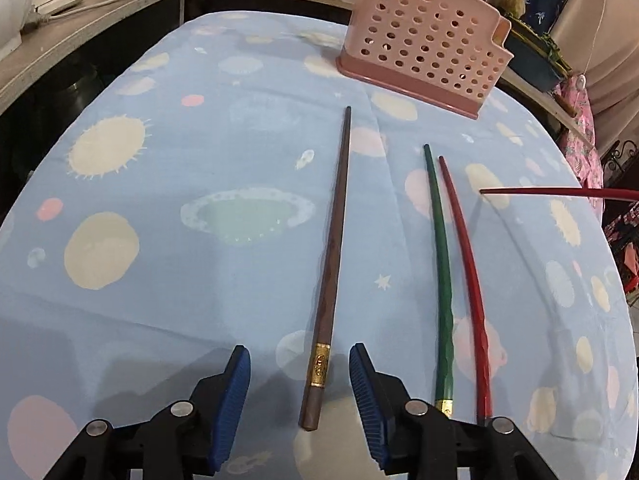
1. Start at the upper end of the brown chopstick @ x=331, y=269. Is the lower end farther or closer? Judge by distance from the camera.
closer
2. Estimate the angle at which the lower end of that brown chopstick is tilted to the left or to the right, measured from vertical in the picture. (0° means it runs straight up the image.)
7 degrees left
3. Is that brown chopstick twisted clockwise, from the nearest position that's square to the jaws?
yes
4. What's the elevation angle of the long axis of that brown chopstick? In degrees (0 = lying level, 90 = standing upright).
0 degrees
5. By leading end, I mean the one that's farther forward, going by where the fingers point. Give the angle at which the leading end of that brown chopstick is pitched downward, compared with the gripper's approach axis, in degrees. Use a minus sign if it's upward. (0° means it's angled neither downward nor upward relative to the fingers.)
-47
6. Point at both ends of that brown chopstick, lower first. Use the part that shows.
x=308, y=430 and x=347, y=106
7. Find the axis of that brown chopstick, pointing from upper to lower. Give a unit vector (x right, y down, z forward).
x=-0.12, y=0.81, z=-0.57
